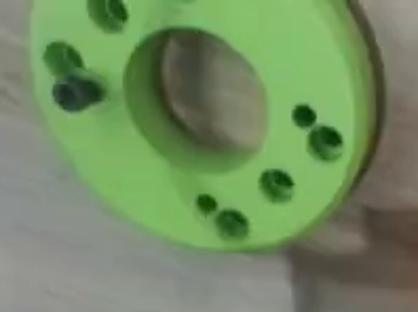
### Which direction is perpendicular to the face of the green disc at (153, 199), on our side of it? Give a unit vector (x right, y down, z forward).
(-0.35, 0.32, -0.88)

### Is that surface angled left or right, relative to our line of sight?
Left

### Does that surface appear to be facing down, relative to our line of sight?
Yes

